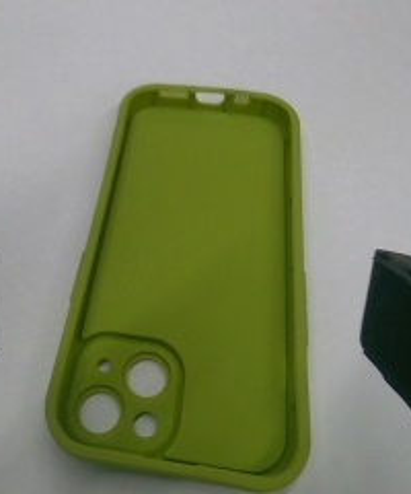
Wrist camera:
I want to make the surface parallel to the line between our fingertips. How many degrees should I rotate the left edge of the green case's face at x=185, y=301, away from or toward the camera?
turn it toward the camera by 1°
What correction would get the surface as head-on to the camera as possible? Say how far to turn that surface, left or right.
turn it left by 6°
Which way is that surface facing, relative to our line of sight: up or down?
up
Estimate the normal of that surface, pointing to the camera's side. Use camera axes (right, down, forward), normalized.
(0.13, -0.50, -0.85)
